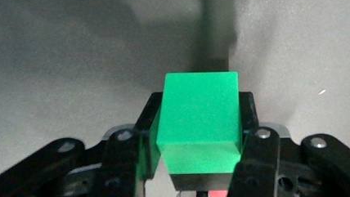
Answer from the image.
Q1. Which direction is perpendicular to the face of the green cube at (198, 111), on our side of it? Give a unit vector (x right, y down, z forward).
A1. x=-0.12, y=-0.50, z=-0.86

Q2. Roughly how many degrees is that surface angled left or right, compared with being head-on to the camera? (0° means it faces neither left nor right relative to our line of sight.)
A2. left by 4 degrees

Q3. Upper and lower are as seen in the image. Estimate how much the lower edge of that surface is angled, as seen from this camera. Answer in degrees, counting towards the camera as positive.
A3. 28

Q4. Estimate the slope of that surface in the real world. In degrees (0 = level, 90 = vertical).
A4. 88 degrees

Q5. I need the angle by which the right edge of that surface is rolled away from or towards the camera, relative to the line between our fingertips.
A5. away by 1 degree

